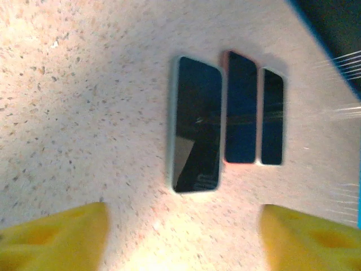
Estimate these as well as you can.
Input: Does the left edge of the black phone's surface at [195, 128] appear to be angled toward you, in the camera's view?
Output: Yep.
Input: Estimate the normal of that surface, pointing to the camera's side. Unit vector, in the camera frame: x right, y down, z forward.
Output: [0.59, -0.03, -0.81]
